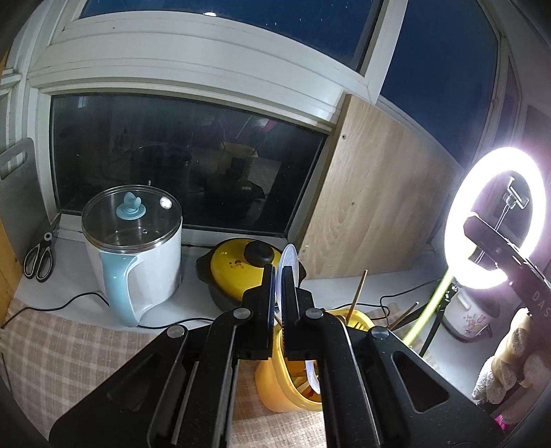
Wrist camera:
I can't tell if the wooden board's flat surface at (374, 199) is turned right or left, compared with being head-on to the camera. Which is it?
Right
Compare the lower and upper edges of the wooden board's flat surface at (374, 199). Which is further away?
Lower
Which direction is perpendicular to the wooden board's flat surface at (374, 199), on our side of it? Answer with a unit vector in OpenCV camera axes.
x=0.31, y=0.48, z=-0.82
